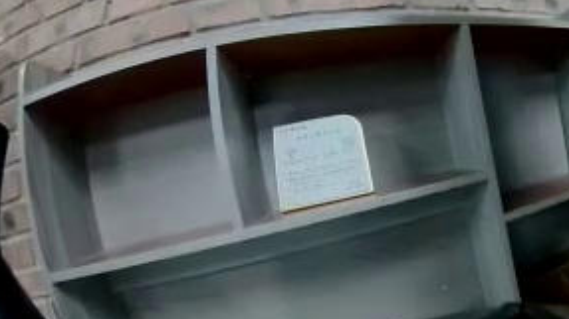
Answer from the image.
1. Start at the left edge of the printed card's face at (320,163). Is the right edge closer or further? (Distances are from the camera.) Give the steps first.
Normal (right, down, forward): (-0.33, -0.33, -0.88)
Result: Closer.
